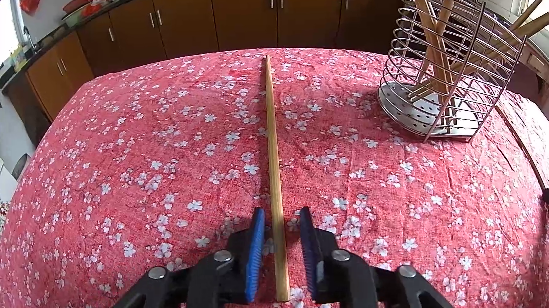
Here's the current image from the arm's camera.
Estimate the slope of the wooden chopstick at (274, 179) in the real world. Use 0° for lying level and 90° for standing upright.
0 degrees

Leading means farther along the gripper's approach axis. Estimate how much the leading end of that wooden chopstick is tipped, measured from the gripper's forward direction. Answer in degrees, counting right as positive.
-5

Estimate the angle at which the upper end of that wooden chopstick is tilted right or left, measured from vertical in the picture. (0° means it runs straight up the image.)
Left by 4 degrees

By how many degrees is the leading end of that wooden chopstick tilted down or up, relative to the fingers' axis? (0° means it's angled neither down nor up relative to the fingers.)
Up by 36 degrees

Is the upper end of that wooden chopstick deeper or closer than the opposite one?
Deeper

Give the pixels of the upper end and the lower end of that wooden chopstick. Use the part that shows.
(267, 55) and (284, 301)

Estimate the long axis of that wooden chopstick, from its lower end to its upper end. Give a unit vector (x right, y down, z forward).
[-0.05, -0.76, 0.64]

